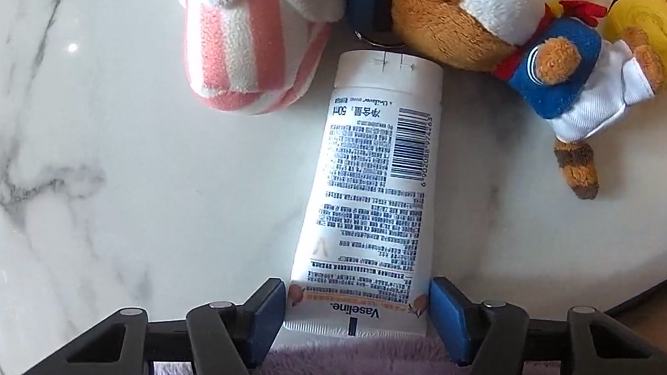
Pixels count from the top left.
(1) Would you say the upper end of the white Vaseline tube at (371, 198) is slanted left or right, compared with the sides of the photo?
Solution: right
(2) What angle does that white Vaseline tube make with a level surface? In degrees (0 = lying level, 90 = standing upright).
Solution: 5°
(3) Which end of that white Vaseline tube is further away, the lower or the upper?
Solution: the upper end
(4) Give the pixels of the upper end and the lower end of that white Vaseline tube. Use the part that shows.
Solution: (393, 52) and (347, 343)
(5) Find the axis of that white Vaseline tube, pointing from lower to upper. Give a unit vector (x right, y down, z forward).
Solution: [0.17, -0.96, 0.21]
